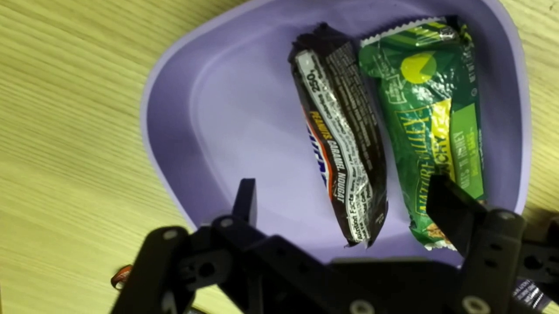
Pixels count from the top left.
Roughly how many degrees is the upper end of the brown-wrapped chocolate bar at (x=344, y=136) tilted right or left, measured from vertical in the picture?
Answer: 15 deg left
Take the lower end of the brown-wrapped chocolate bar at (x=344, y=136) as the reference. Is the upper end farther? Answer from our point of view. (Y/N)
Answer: N
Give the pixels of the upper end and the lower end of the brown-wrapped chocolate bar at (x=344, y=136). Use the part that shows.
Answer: (x=314, y=26) and (x=373, y=246)
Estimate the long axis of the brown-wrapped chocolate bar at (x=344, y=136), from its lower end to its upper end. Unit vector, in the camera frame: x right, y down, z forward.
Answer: (-0.32, -0.83, -0.46)
